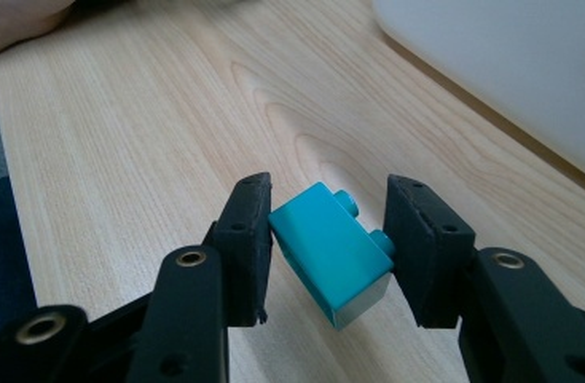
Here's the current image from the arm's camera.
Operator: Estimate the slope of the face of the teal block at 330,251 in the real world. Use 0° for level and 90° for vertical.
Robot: 1 degree.
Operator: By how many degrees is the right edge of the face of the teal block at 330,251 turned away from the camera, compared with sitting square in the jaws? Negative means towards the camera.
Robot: -6
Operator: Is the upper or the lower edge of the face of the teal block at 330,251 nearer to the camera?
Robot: Lower.
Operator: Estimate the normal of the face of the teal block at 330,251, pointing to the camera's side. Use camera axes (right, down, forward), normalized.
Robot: (-0.12, -0.52, -0.85)
